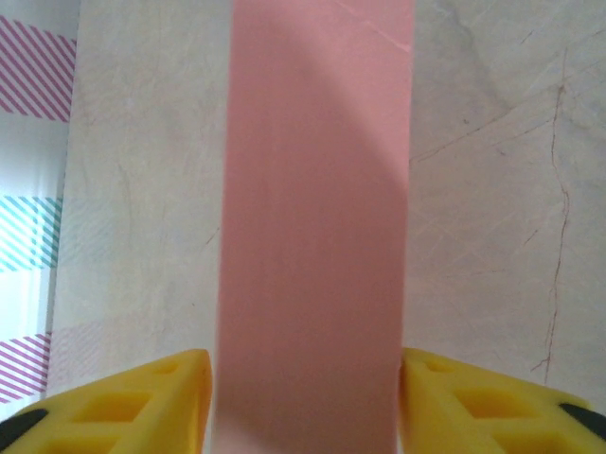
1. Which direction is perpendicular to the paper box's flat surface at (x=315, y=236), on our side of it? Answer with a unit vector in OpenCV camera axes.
x=-0.03, y=0.00, z=-1.00
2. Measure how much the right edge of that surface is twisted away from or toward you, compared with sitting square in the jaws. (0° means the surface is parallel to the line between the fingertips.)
3 degrees toward
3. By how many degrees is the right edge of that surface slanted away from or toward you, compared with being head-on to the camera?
0 degrees
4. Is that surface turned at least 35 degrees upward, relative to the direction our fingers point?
No
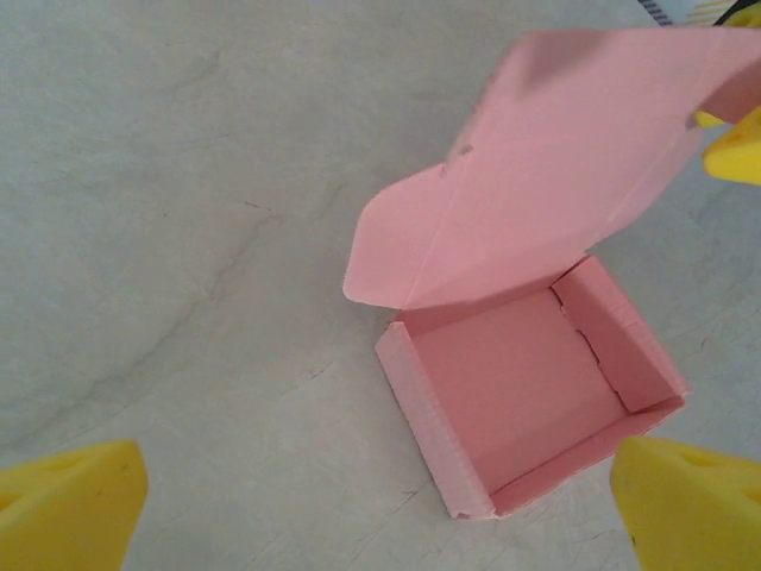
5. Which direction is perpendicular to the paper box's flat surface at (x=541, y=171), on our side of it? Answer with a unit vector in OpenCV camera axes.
x=0.45, y=0.76, z=-0.48
